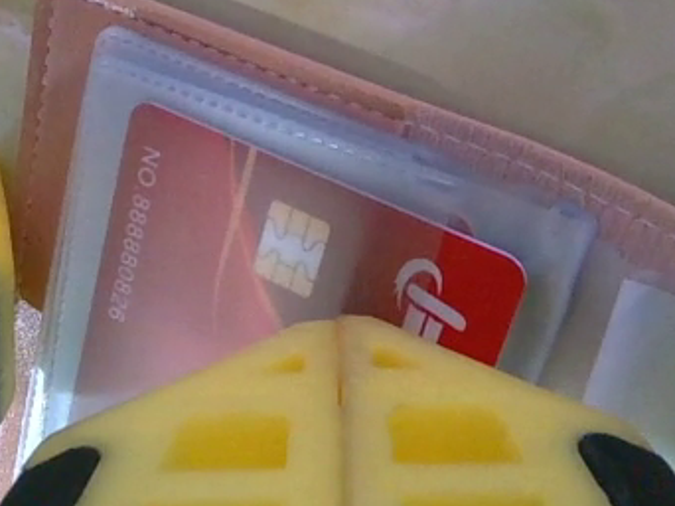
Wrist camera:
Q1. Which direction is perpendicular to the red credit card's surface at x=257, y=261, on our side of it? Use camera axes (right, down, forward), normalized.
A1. [-0.39, 0.32, -0.86]

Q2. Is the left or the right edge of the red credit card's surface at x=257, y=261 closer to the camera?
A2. the right edge

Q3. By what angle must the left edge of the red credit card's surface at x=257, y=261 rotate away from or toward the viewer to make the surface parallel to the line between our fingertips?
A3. turn it toward the viewer by 24 degrees

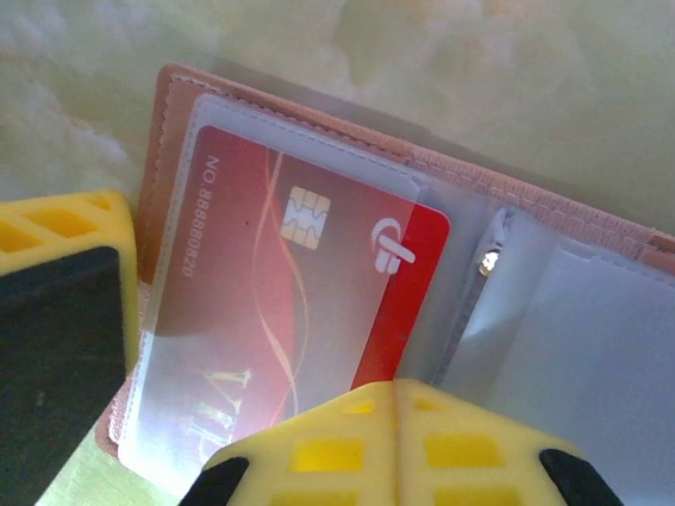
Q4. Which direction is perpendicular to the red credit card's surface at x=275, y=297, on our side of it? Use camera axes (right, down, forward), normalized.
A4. [-0.37, 0.22, -0.91]

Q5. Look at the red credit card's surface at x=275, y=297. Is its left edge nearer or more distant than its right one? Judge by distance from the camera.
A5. more distant

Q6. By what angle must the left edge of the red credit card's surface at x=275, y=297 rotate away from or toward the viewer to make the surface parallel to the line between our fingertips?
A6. turn it toward the viewer by 15 degrees

